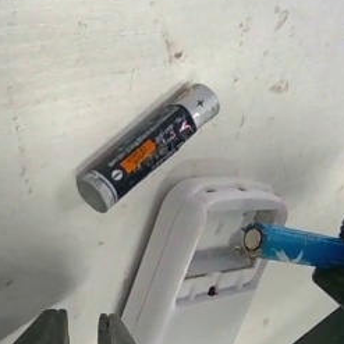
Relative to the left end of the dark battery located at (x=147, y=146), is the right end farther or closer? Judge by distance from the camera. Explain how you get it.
Ends: right (x=212, y=91); left (x=85, y=200)
Axis, left to right (right, down, forward): x=0.66, y=-0.59, z=0.47
Result: Farther.
